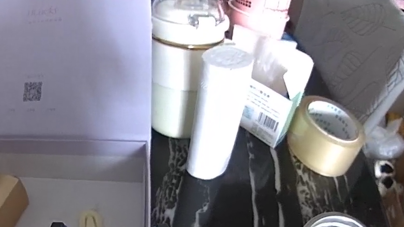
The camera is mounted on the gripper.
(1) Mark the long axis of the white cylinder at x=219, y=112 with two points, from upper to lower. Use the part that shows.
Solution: x=231, y=45 and x=203, y=179
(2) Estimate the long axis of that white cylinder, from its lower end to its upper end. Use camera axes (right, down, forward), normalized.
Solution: (0.14, -0.81, -0.57)
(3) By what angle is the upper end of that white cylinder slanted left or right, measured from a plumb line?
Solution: 1 degree left.
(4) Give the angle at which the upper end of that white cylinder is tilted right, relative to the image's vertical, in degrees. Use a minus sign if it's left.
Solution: 12
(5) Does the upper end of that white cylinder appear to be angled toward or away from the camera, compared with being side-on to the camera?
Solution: Toward the camera.
